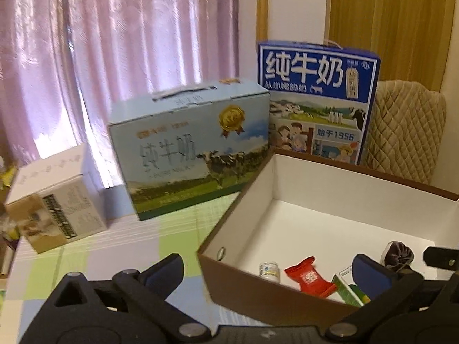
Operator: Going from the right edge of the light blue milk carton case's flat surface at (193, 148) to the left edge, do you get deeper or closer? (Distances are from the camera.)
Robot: closer
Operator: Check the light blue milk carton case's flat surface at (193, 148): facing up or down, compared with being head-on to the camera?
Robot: down
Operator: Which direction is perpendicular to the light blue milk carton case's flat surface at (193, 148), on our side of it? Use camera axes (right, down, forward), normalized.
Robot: (0.35, 0.52, -0.78)
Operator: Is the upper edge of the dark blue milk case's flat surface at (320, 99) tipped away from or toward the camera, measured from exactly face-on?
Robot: toward
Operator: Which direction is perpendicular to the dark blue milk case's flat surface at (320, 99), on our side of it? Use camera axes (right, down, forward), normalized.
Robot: (-0.33, 0.55, -0.77)
